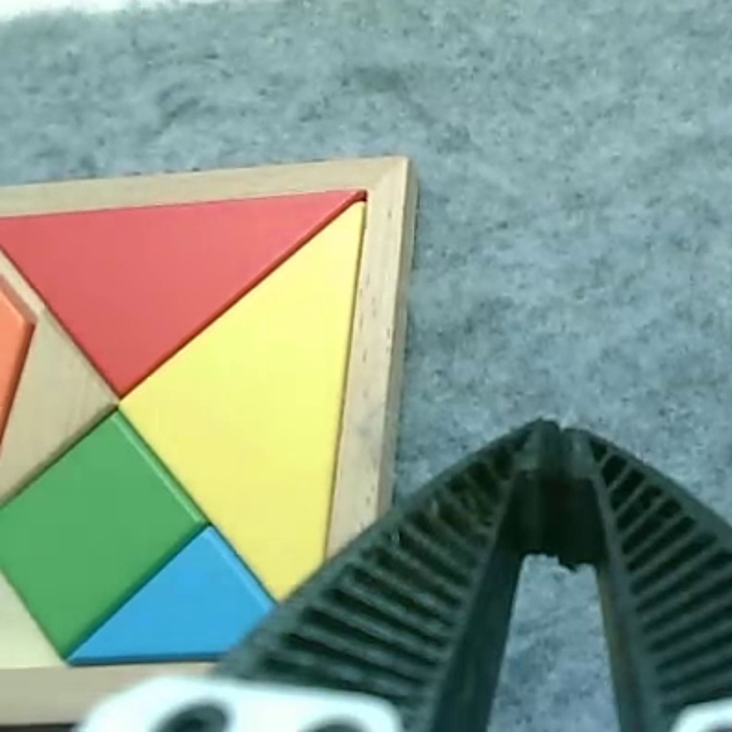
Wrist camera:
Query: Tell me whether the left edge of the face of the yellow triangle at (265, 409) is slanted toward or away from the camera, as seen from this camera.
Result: Away from the camera.
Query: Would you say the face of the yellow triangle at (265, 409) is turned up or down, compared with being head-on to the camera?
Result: Up.
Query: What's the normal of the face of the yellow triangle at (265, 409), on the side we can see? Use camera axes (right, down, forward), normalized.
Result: x=-0.33, y=-0.35, z=-0.88
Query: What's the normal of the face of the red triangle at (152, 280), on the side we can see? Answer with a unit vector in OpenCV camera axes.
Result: x=-0.35, y=-0.37, z=-0.86
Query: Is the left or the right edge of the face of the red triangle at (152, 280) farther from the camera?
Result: The left edge.
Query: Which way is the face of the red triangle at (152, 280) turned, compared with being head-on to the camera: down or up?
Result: Up.
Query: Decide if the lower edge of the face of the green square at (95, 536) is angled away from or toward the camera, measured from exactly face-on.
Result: Toward the camera.
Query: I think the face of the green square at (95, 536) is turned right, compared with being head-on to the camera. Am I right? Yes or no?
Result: No.
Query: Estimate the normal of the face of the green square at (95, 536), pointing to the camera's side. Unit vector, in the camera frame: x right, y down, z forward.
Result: x=-0.32, y=-0.35, z=-0.88
